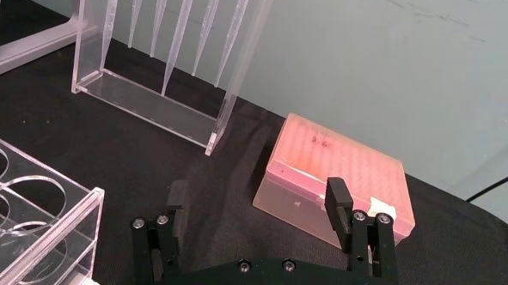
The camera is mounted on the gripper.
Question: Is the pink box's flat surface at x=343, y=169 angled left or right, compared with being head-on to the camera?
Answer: right

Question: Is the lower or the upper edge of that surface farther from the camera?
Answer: upper

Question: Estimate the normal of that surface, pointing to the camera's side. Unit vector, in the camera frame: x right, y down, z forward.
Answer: x=0.30, y=-0.72, z=-0.62

